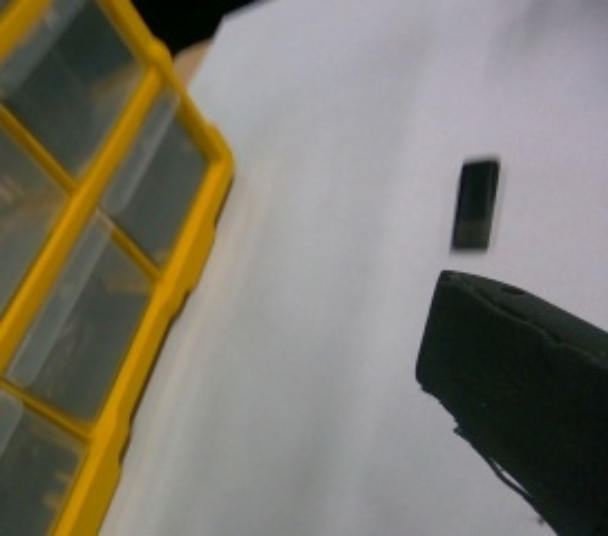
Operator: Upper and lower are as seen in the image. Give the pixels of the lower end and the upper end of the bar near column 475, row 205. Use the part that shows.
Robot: column 469, row 252 and column 481, row 157
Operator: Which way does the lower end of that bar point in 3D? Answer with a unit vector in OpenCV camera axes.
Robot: x=-0.23, y=0.83, z=-0.50
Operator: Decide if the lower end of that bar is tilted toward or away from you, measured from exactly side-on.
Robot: toward
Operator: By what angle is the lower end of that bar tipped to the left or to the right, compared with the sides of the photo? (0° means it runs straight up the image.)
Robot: 8 deg left
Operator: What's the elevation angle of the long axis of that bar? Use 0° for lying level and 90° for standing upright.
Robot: 2 deg
